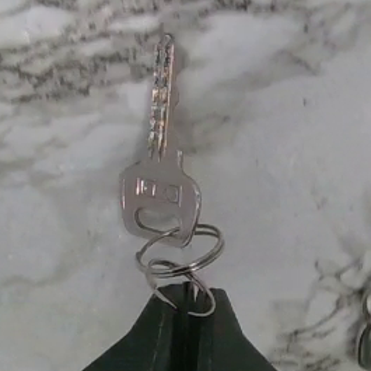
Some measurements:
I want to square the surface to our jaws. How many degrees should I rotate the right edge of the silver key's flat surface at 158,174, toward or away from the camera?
turn it 7° away from the camera
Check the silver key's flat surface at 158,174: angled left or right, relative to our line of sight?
left
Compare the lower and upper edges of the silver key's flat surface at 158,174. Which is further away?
lower
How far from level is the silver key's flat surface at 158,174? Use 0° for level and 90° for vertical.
8°
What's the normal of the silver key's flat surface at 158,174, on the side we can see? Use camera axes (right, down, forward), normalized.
x=-0.18, y=0.27, z=-0.95
